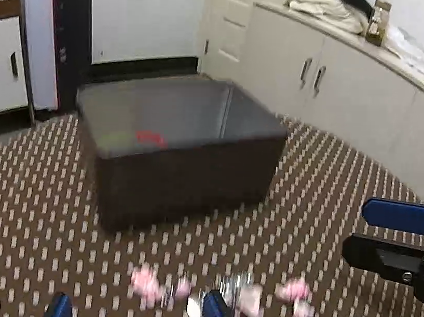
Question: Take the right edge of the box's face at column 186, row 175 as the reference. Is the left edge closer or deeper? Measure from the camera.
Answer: closer

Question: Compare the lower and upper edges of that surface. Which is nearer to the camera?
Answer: the upper edge

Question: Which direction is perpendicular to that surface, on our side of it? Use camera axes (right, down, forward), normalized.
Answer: (0.45, 0.57, -0.68)

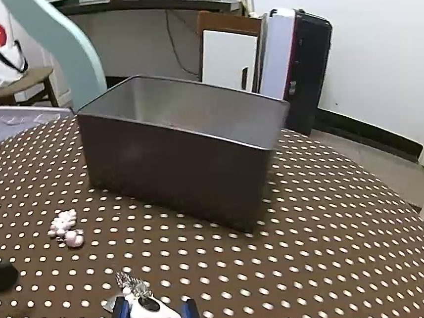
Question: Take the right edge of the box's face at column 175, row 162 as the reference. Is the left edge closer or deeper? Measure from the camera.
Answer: deeper

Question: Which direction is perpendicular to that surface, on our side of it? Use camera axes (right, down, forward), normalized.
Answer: (-0.31, 0.49, -0.82)

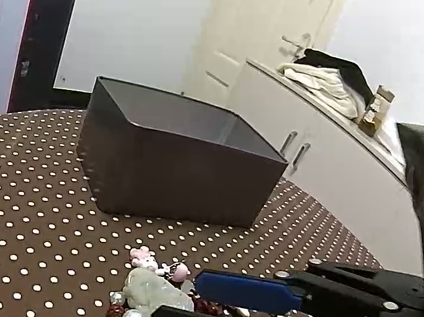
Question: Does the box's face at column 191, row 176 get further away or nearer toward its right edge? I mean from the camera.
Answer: further away

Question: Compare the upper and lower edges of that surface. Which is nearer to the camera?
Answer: the upper edge

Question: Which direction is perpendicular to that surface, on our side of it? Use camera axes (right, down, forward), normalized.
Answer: (0.44, 0.53, -0.73)

